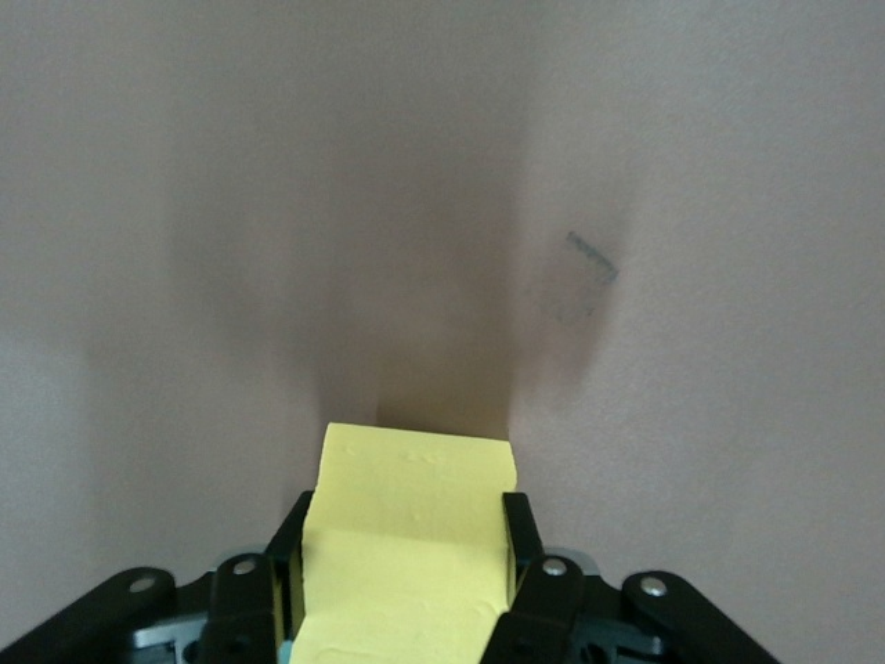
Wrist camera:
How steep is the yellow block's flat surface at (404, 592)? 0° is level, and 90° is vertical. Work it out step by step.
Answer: Normal (right, down, forward): (0.01, 0.04, -1.00)
Up: (-0.14, 0.25, -0.96)
Result: 15 degrees
